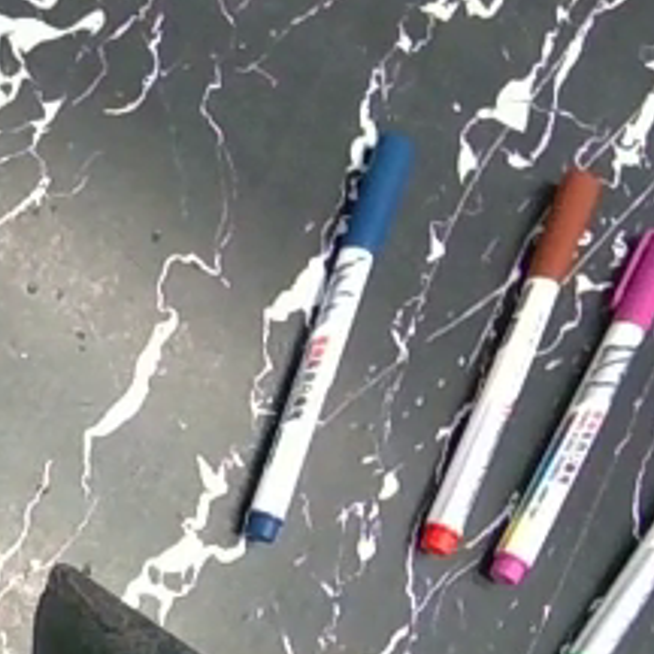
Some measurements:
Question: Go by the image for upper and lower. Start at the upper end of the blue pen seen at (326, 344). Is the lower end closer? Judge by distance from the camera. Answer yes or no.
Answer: Yes.

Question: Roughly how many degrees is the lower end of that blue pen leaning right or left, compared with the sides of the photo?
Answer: Left by 19°.

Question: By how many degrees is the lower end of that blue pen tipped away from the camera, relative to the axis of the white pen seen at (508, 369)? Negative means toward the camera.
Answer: 2

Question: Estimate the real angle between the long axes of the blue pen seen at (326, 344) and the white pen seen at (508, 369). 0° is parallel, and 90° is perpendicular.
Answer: 5°.

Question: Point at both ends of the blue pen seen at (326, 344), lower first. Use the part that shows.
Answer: (256, 542) and (399, 134)

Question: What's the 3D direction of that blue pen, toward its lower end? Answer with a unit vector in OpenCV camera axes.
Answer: x=-0.28, y=0.88, z=-0.38

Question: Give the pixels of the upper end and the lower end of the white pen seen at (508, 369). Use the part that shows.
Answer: (590, 170) and (431, 554)

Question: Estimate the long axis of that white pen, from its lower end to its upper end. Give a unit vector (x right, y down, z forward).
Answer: x=0.34, y=-0.85, z=0.41

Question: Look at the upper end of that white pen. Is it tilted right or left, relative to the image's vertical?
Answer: Right.

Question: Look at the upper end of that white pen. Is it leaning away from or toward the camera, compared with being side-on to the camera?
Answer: Away from the camera.

